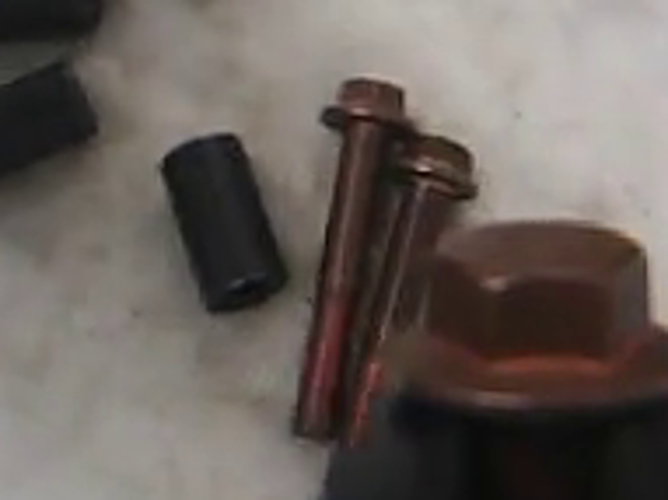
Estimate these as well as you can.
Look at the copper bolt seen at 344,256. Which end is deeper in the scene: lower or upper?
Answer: the upper end
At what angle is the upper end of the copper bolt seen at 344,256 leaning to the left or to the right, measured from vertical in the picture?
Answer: 10° to the right
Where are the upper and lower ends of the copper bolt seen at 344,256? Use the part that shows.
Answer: 375,80 and 311,439
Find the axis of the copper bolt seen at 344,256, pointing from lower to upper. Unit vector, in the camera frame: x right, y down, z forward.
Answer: x=0.17, y=-0.97, z=0.15
